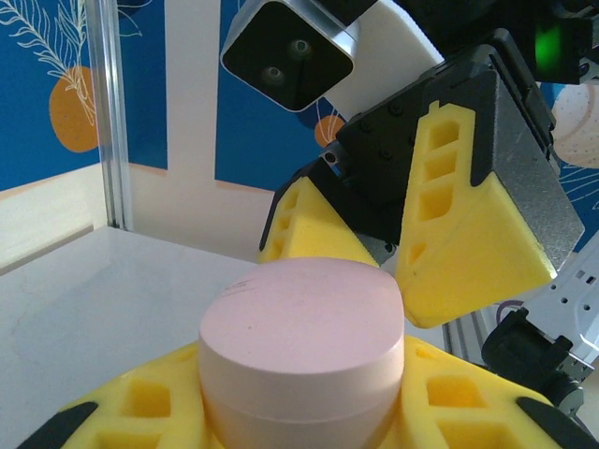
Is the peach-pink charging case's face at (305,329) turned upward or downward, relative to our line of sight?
up
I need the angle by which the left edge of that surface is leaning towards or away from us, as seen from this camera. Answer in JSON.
{"direction": "towards", "degrees": 2}
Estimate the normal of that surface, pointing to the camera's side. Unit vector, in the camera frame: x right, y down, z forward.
(0.01, -0.96, -0.29)
